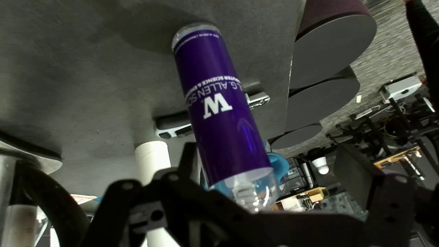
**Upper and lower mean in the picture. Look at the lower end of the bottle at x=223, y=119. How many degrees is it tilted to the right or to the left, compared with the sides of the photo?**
to the right by 18°

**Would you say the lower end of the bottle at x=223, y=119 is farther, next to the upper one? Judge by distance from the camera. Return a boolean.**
false

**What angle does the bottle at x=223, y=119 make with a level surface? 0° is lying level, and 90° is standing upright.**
88°

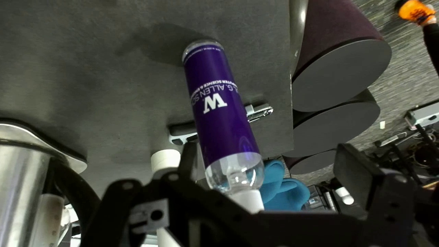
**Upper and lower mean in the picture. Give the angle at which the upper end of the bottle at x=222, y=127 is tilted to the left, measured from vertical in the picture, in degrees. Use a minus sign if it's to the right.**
16

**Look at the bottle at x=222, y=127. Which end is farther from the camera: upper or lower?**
the upper end

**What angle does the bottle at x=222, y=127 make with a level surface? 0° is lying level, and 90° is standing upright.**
89°

